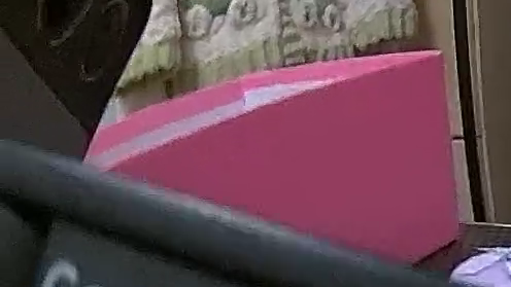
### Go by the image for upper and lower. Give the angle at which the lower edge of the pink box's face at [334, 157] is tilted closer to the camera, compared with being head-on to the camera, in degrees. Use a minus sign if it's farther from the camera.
-2

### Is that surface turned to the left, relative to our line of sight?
no

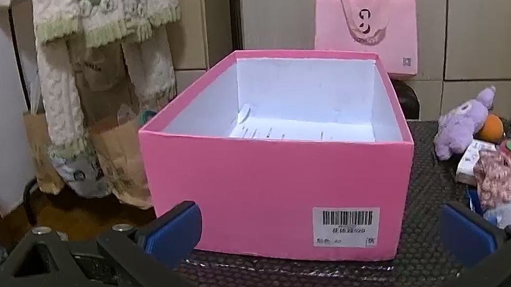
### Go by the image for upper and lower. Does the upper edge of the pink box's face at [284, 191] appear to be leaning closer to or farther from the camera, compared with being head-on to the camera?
closer to the camera

